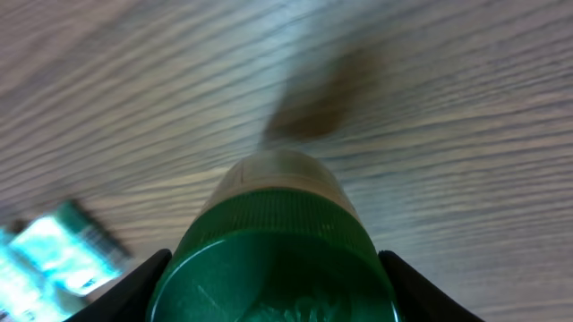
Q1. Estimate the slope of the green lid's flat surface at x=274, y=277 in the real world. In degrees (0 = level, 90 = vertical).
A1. 17°

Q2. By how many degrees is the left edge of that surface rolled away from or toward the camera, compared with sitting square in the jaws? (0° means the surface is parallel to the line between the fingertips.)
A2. 0°

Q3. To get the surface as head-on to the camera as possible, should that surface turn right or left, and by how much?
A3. turn it 2° right

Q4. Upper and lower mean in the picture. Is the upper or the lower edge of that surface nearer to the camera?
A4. the upper edge

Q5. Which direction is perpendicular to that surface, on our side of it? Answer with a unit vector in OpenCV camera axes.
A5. [0.01, 0.16, -0.99]

